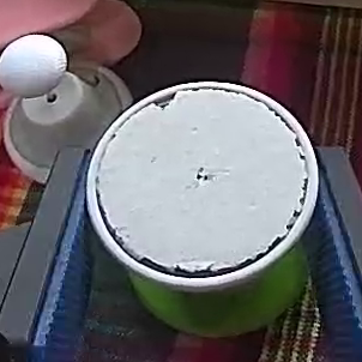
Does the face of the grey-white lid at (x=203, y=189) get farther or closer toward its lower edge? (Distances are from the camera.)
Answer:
Closer.
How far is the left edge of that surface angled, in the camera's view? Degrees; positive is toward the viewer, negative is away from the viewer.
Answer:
-5
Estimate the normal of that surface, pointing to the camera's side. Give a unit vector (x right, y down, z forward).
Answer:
(-0.10, -0.41, -0.91)
